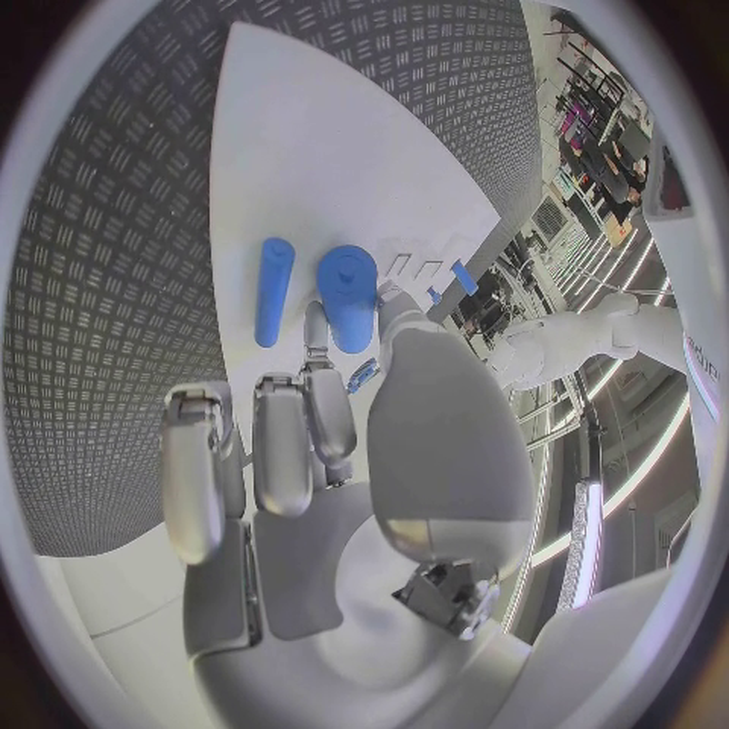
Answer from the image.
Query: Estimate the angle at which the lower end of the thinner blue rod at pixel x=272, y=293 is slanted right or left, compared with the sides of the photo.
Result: left by 7°
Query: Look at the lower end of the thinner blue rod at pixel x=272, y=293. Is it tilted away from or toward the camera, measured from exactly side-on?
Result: away
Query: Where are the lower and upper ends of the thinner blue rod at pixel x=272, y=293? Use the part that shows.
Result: x=266, y=347 and x=280, y=238
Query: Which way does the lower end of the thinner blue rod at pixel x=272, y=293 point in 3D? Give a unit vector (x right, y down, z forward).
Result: [-0.43, 0.55, 0.72]
